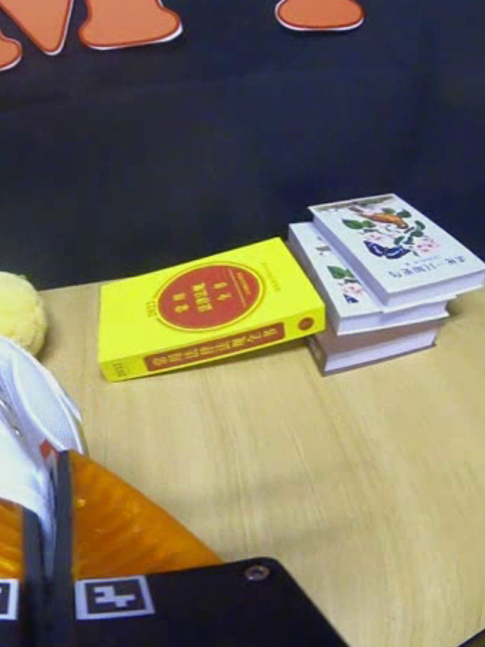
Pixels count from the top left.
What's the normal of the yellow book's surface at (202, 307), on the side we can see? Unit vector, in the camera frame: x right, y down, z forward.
(-0.15, -0.73, -0.67)

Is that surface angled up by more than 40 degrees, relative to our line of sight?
Yes

